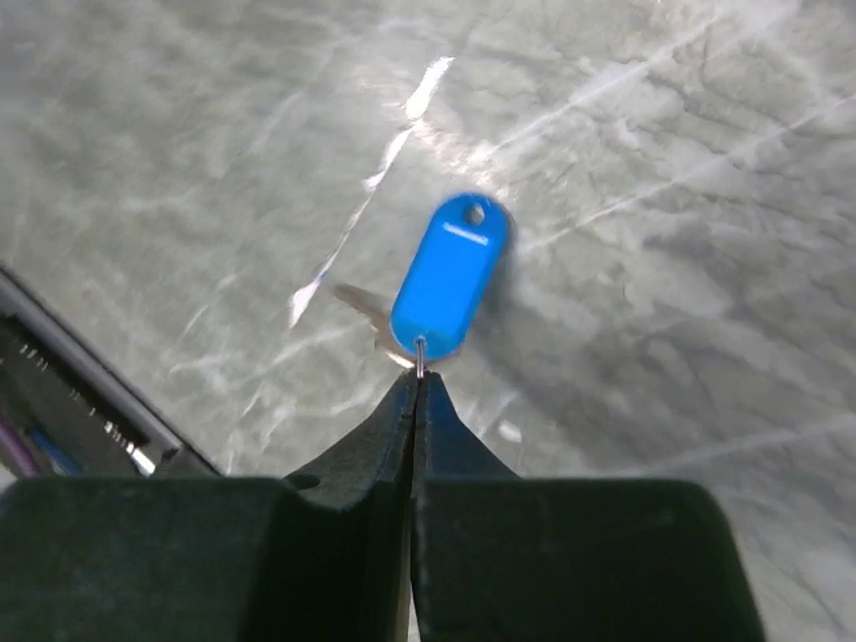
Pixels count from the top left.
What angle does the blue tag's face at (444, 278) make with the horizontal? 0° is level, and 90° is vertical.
28°
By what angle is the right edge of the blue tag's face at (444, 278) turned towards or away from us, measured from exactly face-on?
Towards by 6°
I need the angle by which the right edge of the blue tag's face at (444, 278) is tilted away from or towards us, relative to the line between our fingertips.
Towards by 6°
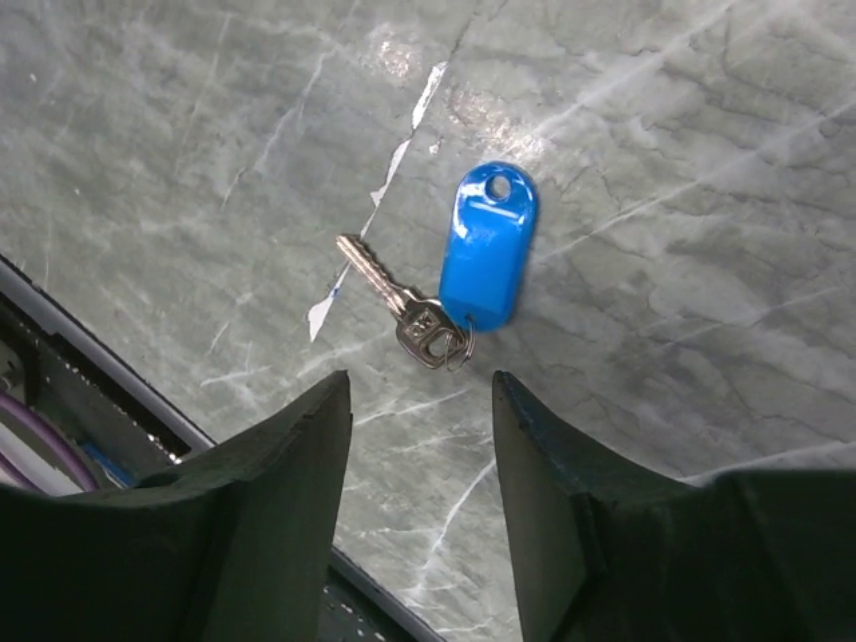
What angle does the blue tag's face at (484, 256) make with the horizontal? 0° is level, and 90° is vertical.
6°
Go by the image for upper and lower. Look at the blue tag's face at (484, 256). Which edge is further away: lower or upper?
Lower
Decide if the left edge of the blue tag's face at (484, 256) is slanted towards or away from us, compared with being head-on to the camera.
Away
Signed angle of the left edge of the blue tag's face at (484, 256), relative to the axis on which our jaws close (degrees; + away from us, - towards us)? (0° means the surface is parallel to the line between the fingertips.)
22
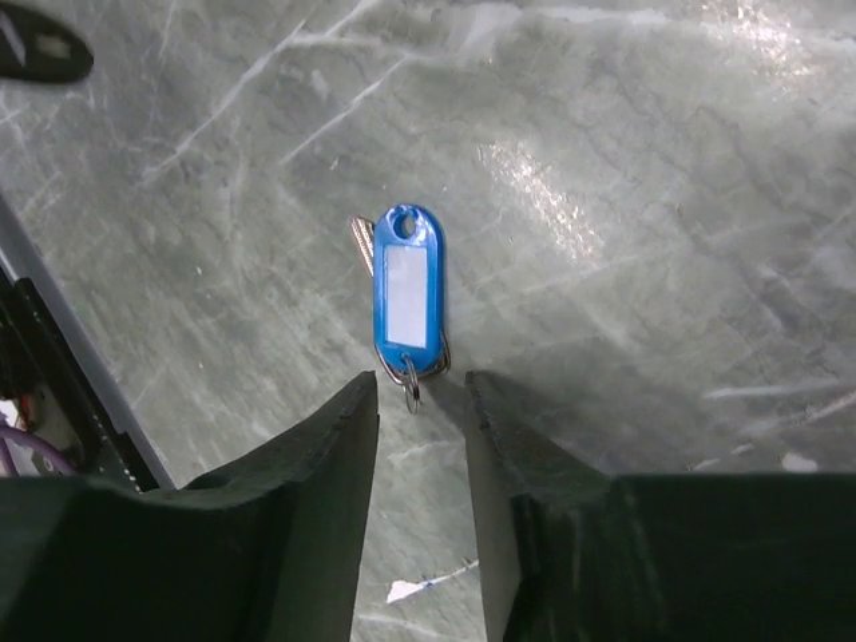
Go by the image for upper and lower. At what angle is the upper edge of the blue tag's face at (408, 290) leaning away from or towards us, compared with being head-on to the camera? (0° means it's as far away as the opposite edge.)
Towards by 11°
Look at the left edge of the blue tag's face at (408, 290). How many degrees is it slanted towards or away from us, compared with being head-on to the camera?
Away by 35°
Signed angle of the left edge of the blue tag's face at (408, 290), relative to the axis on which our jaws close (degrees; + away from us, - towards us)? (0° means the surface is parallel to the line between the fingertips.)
30
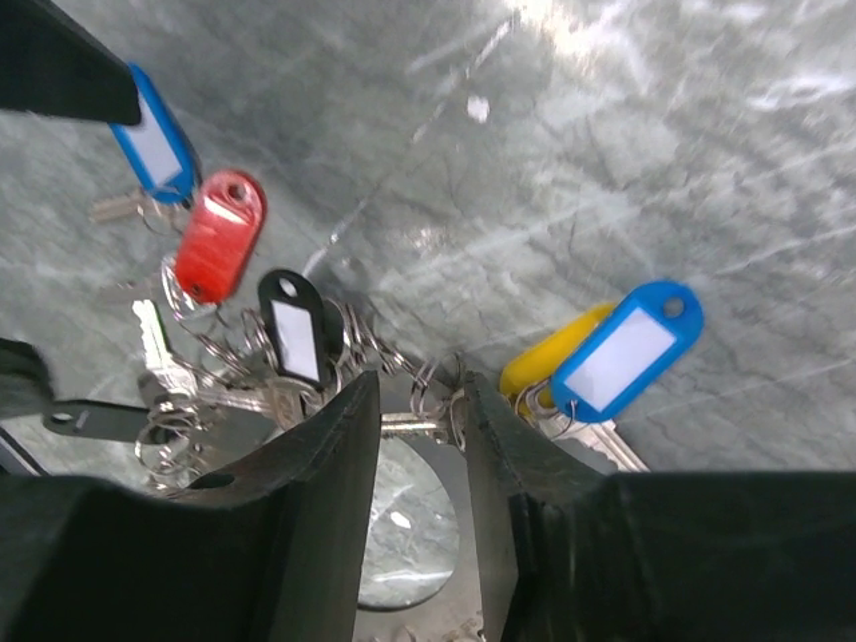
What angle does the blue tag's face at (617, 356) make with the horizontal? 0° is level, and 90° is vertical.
5°
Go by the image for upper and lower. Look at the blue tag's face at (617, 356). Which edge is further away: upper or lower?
Lower
